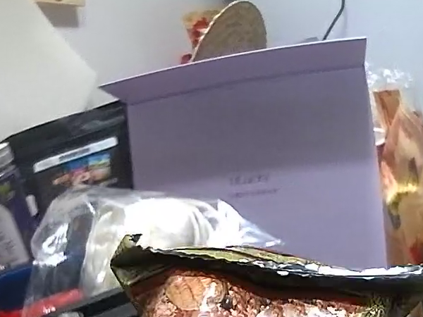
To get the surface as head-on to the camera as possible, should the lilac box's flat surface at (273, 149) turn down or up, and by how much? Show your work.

Normal (right, down, forward): [-0.29, -0.07, -0.96]
Result: Turn it down by 5 degrees

